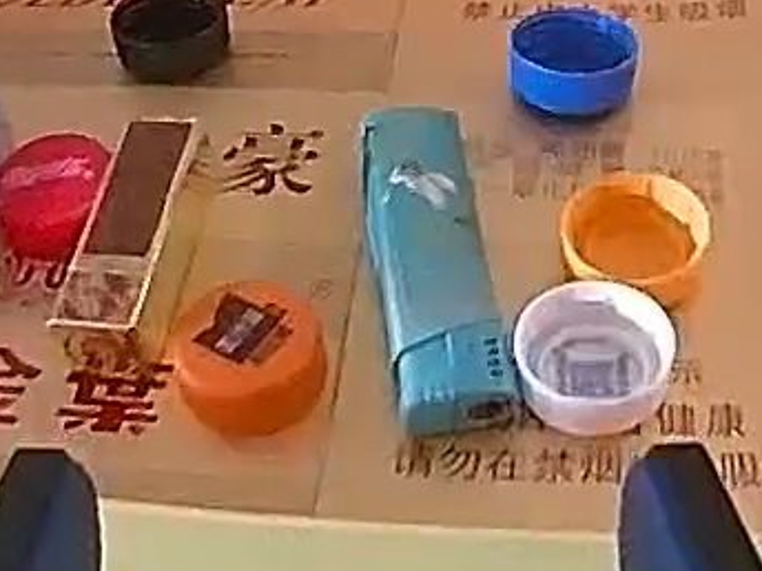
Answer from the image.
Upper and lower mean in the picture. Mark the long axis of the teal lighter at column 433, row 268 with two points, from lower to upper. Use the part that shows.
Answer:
column 459, row 432 and column 407, row 104
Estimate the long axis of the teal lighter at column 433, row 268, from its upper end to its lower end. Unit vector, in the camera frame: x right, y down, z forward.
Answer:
x=0.09, y=0.75, z=-0.65
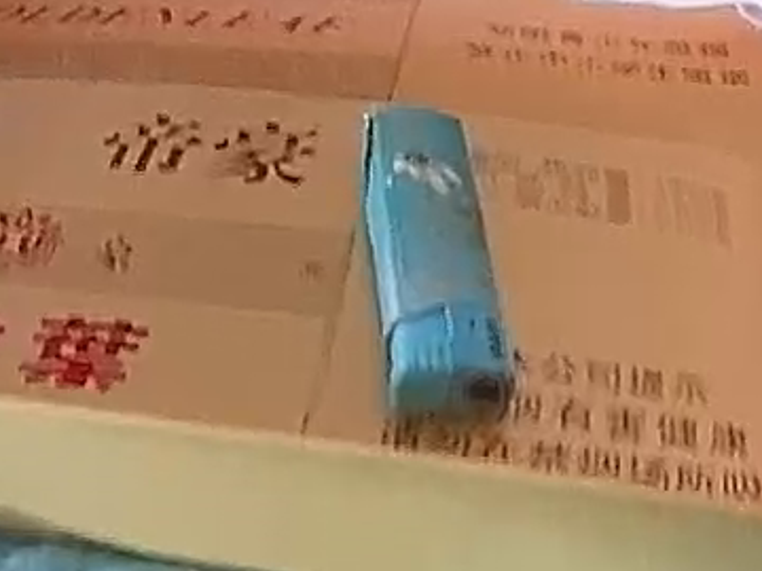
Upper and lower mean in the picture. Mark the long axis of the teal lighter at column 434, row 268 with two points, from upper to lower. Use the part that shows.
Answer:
column 405, row 105 and column 458, row 433
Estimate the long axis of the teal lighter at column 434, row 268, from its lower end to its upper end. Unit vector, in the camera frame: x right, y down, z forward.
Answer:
x=-0.07, y=-0.68, z=0.73
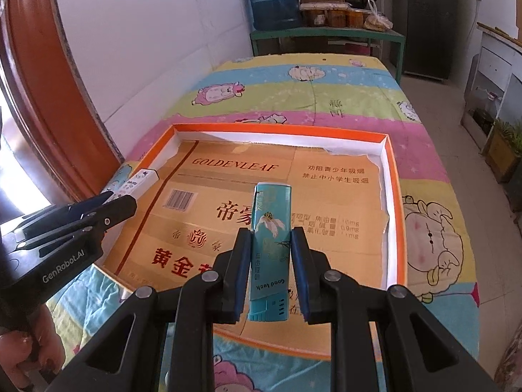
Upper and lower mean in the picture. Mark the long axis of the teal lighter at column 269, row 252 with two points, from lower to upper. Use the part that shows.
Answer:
column 268, row 322 and column 271, row 182
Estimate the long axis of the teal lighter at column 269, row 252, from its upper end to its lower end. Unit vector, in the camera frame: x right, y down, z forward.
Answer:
x=-0.04, y=0.93, z=-0.37
